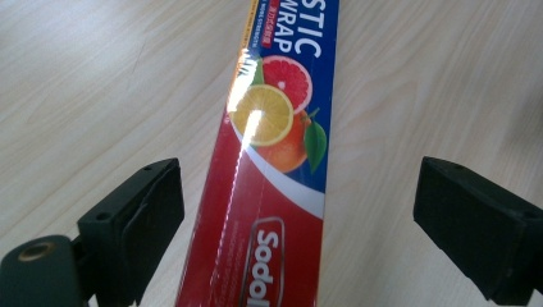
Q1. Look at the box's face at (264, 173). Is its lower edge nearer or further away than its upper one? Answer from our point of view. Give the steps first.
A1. Normal (right, down, forward): x=0.04, y=-0.34, z=-0.94
Result: nearer

